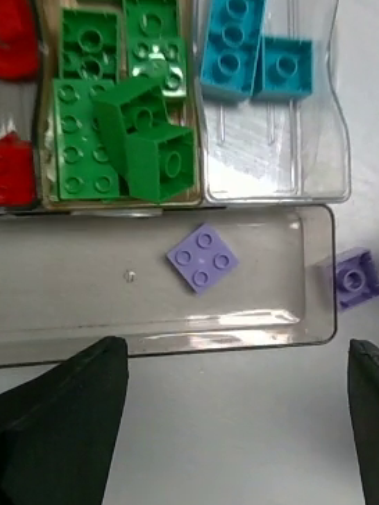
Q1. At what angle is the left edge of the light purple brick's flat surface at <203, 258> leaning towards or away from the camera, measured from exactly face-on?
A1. Towards by 5°

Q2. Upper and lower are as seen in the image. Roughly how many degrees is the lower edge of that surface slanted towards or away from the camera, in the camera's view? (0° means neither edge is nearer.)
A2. Away by 4°

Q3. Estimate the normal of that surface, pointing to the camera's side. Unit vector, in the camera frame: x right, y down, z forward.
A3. [0.06, 0.05, -1.00]

